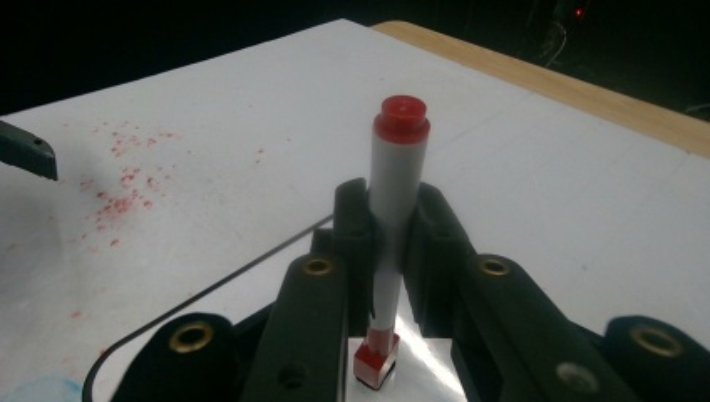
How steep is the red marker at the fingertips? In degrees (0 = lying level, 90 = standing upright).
80°

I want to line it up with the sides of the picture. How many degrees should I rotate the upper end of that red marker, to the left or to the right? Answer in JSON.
{"turn": "left", "degrees": 5}

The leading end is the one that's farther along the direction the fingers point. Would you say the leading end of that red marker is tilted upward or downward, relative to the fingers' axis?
down

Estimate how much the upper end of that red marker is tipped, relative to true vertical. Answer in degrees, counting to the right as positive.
1

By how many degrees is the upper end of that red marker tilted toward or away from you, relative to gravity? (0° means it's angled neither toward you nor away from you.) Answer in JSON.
{"direction": "away", "degrees": 10}

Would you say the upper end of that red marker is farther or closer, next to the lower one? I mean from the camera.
closer

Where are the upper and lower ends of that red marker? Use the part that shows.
x=402, y=95 and x=378, y=388

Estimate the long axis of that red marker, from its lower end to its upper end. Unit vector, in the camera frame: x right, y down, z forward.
x=0.01, y=-0.83, z=-0.56

